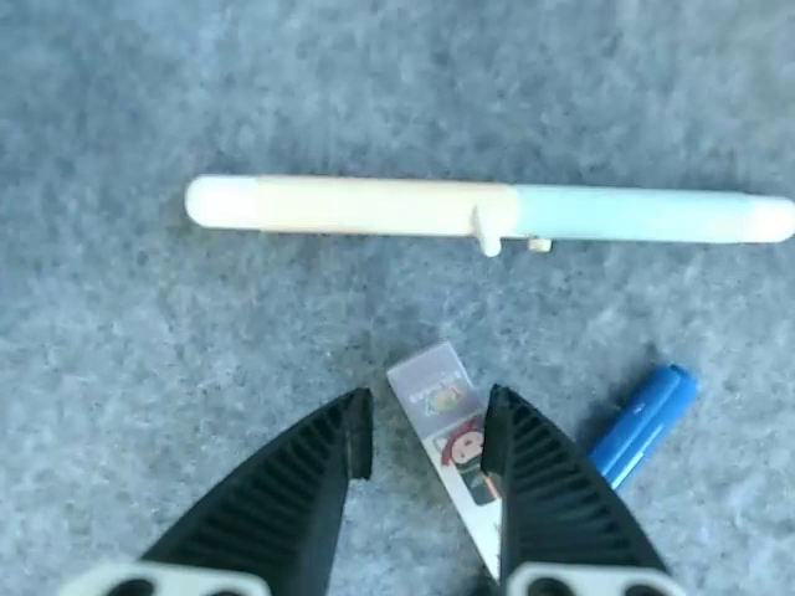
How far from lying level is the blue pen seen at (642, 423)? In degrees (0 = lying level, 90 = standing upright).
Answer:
1 degree.
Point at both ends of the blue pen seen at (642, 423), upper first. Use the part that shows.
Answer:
(688, 371) and (597, 475)
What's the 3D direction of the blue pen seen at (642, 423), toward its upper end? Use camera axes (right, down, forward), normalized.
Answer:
[0.65, -0.76, -0.03]
